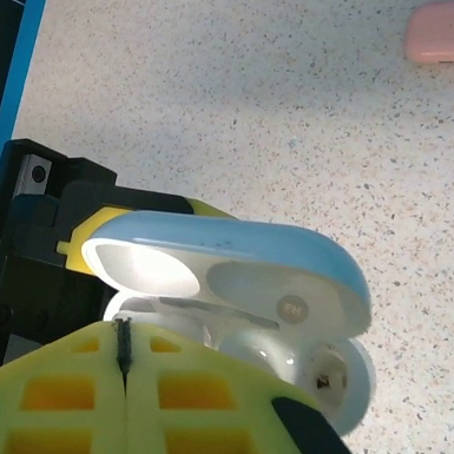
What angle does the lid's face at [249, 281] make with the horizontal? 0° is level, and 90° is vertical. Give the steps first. Normal (right, down, forward): [-0.34, 0.73, -0.60]
Up: [-0.51, -0.09, -0.85]
Result: 52 degrees
